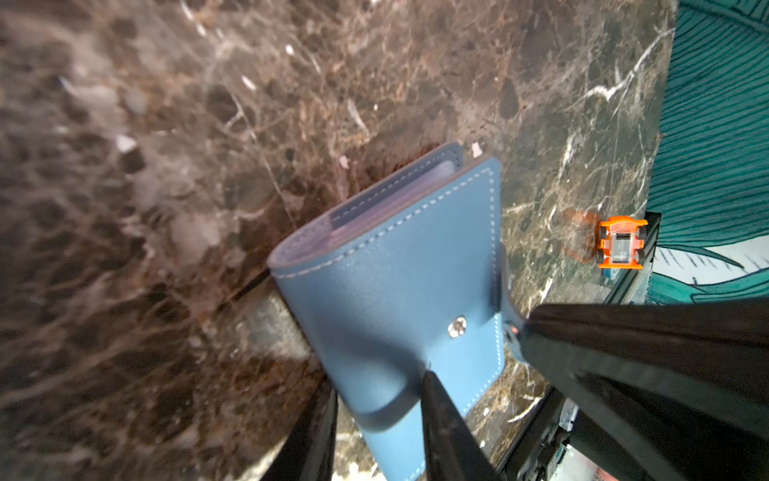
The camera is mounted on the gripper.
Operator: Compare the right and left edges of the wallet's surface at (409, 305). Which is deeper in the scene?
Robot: right
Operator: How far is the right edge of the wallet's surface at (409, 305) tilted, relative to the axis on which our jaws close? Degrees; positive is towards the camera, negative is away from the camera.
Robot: -31
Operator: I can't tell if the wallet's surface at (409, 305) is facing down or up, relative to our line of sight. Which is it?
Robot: down
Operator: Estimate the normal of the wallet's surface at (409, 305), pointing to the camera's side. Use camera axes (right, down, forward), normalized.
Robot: x=0.55, y=0.28, z=-0.79
